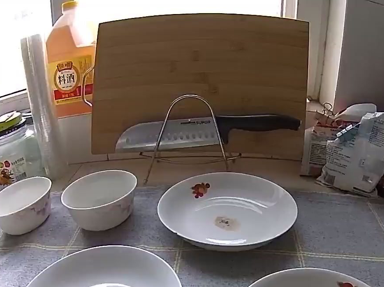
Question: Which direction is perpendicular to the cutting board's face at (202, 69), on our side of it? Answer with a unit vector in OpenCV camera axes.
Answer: [-0.11, -0.03, -0.99]

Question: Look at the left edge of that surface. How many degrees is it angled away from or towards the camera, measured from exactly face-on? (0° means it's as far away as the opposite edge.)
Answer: Away by 5 degrees

